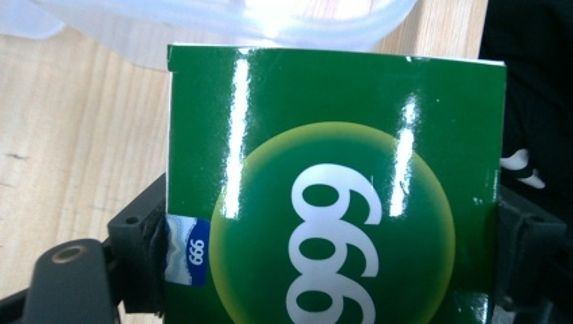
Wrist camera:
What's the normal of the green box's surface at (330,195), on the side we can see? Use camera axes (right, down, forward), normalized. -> (-0.04, 0.04, -1.00)
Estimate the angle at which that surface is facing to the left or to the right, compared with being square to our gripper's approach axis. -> 2 degrees left
